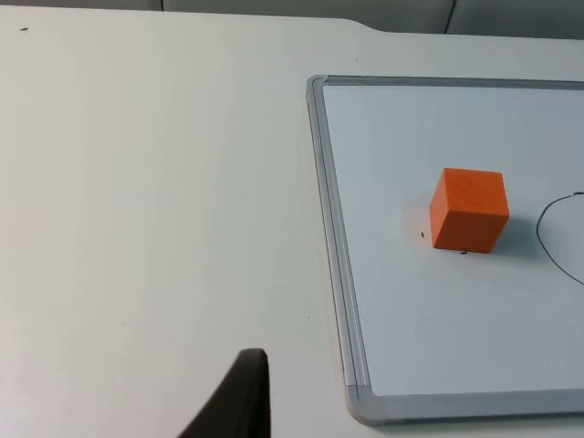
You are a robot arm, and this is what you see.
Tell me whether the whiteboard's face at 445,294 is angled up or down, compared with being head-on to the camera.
up

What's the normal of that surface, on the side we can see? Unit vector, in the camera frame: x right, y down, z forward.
(0.06, -0.65, -0.75)

